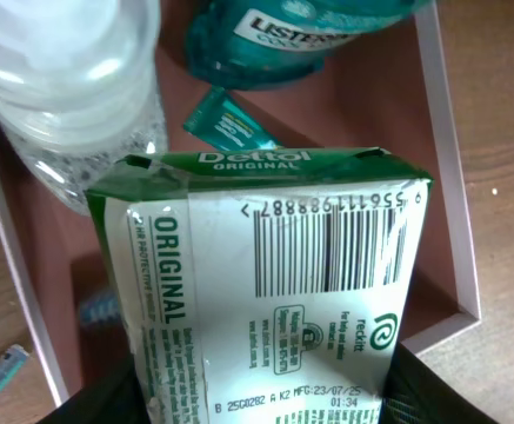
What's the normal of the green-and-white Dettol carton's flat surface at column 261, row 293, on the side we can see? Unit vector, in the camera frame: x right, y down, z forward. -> x=0.11, y=0.36, z=-0.93
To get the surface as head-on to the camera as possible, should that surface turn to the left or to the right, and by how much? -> Turn it 8 degrees left.
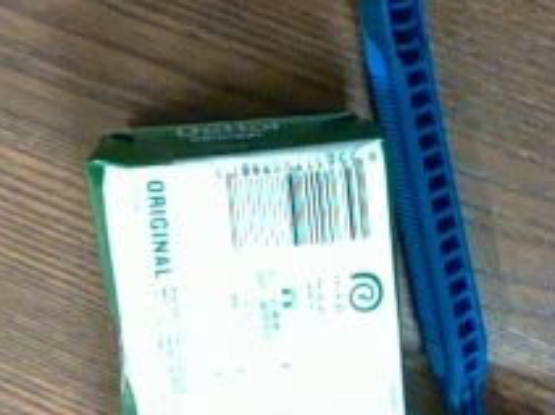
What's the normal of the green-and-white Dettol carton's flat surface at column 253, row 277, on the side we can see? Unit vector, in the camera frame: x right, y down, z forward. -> x=0.15, y=0.29, z=-0.95
